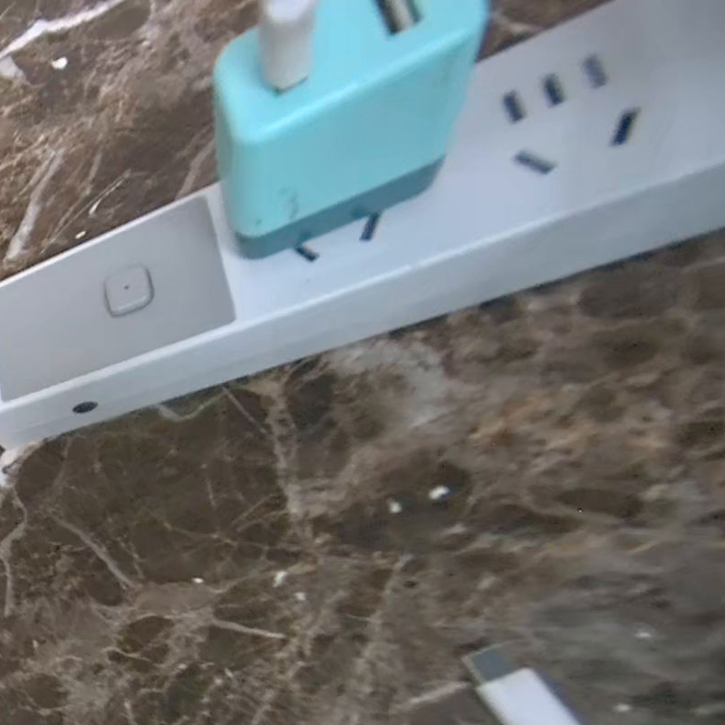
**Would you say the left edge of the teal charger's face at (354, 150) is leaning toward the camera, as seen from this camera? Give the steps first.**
Normal (right, down, forward): x=0.31, y=0.87, z=-0.38
Result: yes

